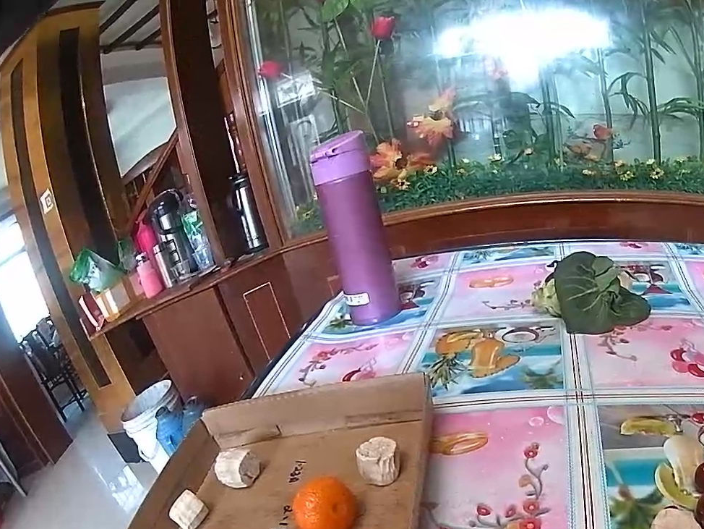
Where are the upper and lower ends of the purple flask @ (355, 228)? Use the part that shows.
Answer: (333, 136) and (381, 322)
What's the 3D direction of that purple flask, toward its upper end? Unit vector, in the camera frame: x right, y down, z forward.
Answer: (-0.29, -0.93, -0.22)
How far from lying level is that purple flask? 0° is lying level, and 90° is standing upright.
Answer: 89 degrees.
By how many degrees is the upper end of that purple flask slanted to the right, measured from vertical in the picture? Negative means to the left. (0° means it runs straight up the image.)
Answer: -14
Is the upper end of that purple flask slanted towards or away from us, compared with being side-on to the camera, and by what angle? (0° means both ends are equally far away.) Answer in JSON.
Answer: {"direction": "towards", "degrees": 9}
